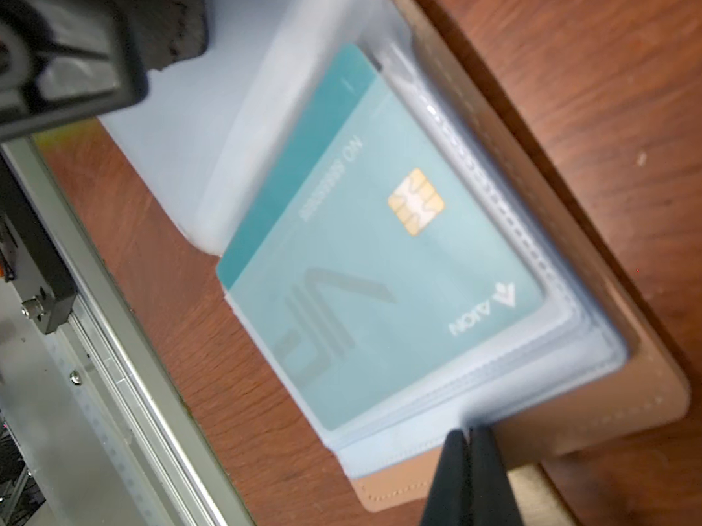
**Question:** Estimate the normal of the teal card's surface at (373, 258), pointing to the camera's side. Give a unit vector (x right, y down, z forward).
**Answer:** (-0.68, 0.41, -0.61)

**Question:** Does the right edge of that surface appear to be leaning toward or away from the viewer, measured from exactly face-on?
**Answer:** Toward

